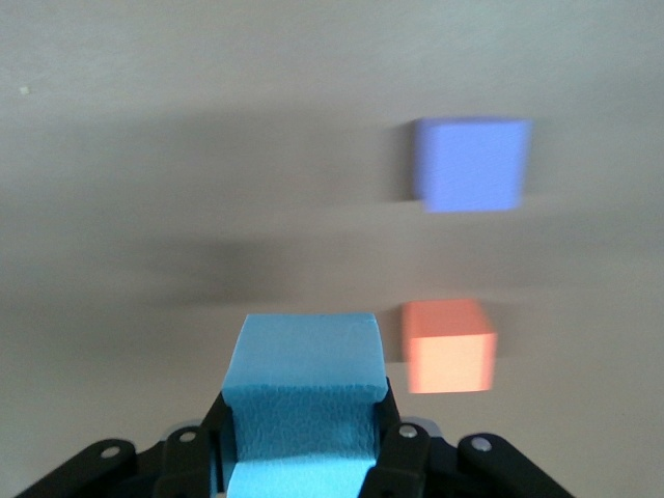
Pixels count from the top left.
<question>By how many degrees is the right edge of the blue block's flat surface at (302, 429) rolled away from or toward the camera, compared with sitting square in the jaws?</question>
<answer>Toward by 2°.</answer>
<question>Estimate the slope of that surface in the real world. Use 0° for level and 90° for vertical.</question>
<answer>21°.</answer>
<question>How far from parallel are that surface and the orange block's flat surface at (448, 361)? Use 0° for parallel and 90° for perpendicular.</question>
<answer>19°.</answer>
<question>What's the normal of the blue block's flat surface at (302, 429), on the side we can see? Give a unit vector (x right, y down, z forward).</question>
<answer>x=-0.03, y=0.03, z=-1.00</answer>
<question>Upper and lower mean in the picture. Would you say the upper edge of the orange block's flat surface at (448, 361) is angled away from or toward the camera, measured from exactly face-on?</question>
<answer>Toward.</answer>
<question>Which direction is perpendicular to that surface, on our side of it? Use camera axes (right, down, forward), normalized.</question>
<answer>x=-0.03, y=0.36, z=-0.93</answer>
